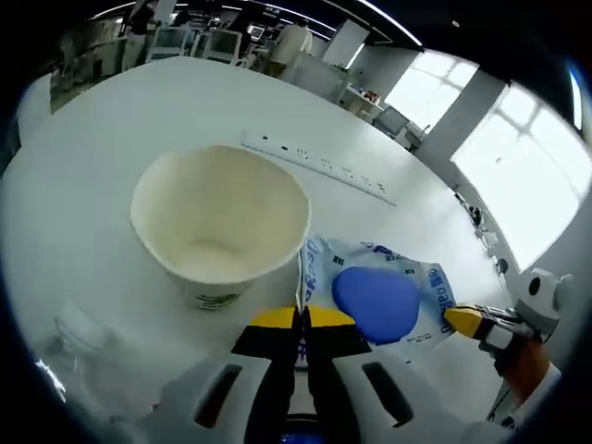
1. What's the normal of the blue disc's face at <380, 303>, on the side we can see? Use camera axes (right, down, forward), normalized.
[0.35, -0.63, -0.69]
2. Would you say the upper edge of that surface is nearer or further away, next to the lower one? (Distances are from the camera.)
Further away.
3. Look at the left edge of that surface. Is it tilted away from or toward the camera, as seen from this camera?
Toward.
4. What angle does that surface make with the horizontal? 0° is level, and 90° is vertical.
5°.
